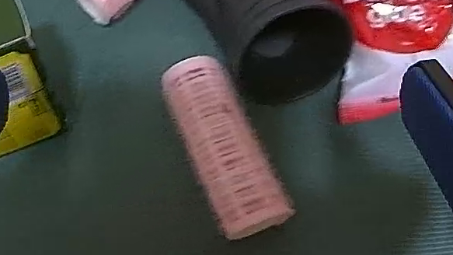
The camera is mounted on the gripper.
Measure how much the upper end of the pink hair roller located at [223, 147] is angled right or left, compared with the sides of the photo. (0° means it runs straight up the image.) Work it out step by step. Ends: upper [183, 60]; lower [264, 232]
Result: 25 degrees left
